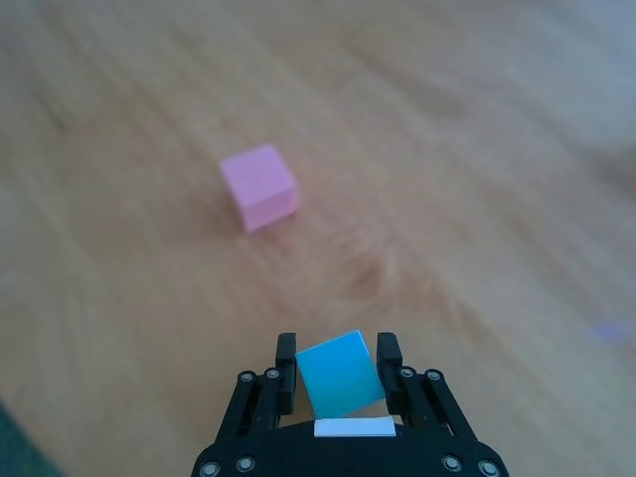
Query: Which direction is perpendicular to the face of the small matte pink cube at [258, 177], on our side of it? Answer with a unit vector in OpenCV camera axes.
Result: [0.07, -0.38, -0.92]
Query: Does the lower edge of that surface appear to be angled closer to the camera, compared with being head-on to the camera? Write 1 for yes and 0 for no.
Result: 1
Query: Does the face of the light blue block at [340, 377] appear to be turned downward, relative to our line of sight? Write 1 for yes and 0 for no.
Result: 0
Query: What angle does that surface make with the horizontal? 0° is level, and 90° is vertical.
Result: 10 deg
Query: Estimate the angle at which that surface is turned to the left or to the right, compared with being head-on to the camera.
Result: 3 deg to the left
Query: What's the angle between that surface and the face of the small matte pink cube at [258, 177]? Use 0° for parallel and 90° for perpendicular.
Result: 11 deg
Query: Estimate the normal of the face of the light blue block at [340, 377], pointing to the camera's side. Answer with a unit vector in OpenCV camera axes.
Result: [-0.10, -0.47, -0.88]
